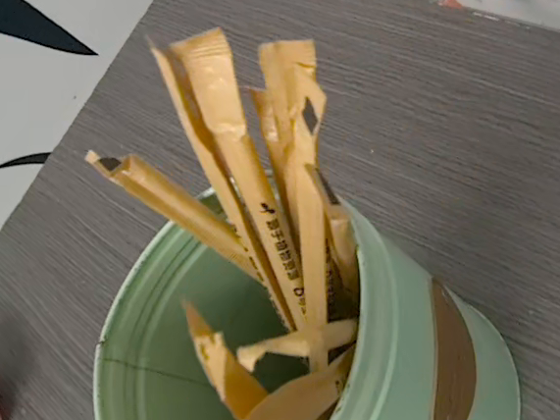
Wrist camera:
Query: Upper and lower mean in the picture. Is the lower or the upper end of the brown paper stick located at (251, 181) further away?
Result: The lower end
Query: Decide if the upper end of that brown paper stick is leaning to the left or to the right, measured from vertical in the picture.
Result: To the left
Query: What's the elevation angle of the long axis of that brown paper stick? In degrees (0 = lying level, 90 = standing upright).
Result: 45 deg
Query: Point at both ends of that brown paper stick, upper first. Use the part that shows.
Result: (193, 37) and (307, 321)
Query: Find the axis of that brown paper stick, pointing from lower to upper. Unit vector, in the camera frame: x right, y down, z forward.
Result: x=-0.38, y=-0.90, z=-0.19
